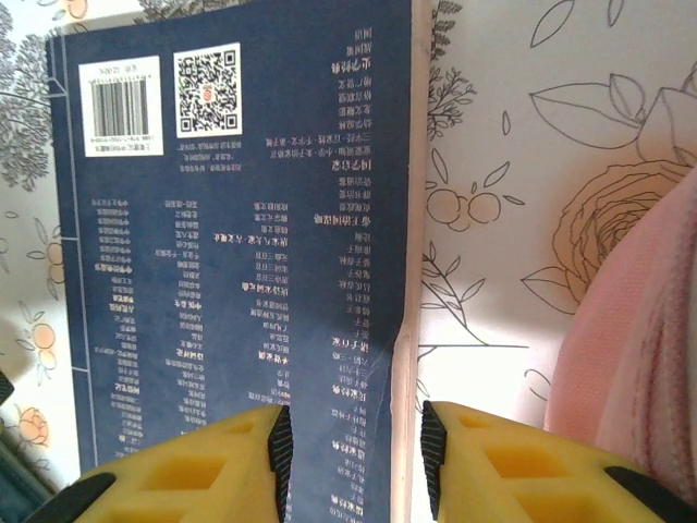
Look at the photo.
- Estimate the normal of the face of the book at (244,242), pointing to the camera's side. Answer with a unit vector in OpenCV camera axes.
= (-0.37, 0.13, -0.92)
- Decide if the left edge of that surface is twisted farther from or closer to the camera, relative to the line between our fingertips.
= farther
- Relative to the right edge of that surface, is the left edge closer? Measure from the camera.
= no
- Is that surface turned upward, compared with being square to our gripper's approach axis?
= yes
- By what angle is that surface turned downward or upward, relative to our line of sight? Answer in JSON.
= {"direction": "down", "degrees": 7}
